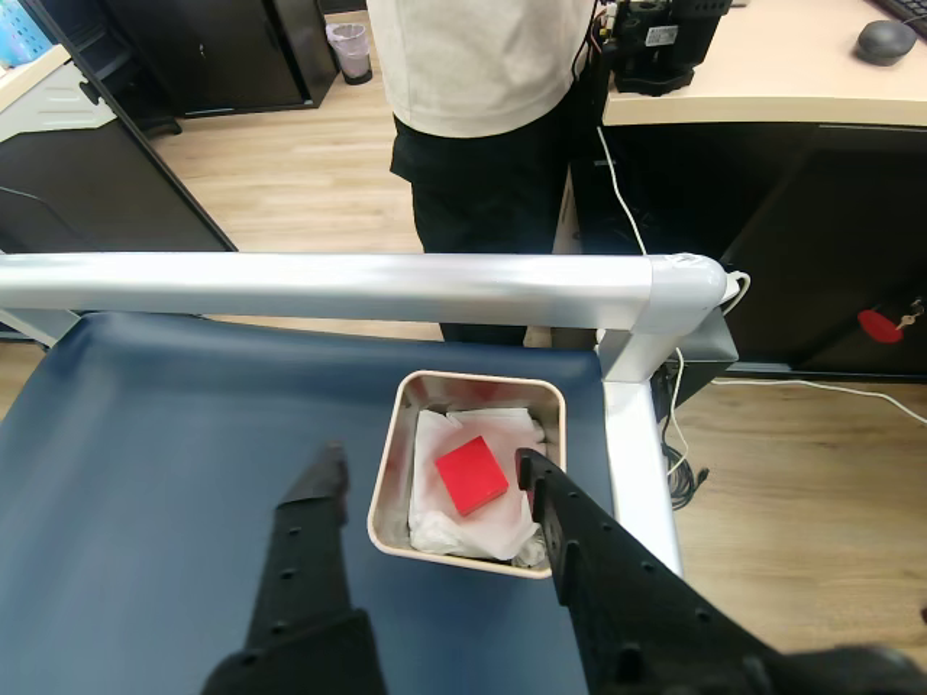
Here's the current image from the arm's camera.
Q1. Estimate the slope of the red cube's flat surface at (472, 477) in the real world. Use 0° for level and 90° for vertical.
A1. 3 deg.

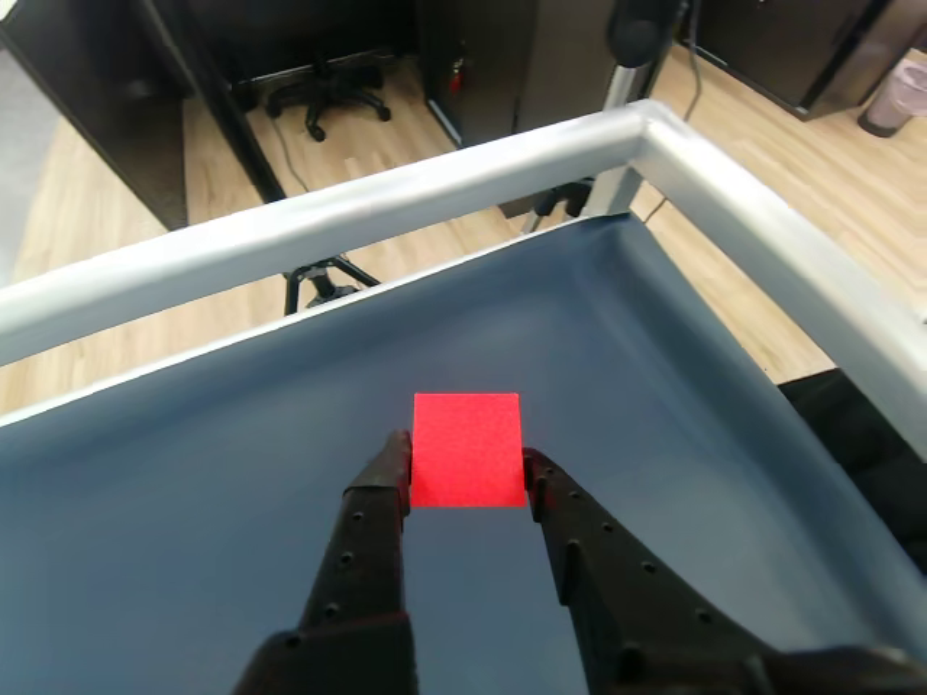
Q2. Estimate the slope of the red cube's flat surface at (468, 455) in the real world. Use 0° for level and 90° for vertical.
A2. 9 deg.

